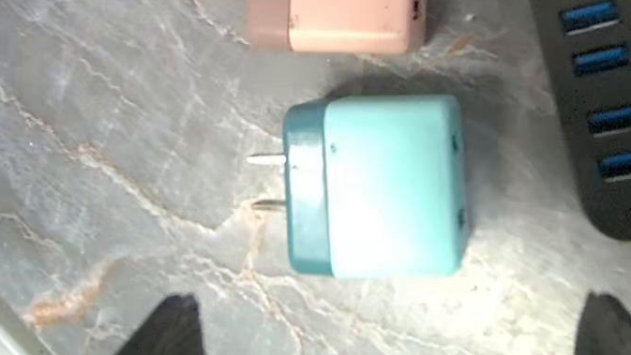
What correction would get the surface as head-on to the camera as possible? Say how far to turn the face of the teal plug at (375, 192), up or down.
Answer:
turn it up by 13 deg
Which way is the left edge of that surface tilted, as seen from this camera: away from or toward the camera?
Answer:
away from the camera
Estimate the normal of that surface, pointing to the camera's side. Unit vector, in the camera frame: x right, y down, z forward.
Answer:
[-0.32, 0.19, -0.93]
